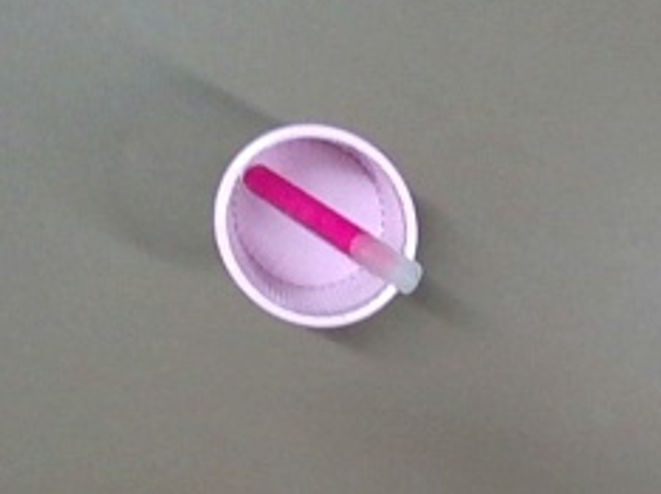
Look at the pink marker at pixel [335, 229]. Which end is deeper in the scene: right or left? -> left
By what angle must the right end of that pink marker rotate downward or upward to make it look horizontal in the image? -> turn it up by 34°
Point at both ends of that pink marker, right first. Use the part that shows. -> [417, 284] and [247, 170]
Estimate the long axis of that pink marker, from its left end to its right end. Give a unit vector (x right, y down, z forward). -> (0.61, 0.40, -0.69)
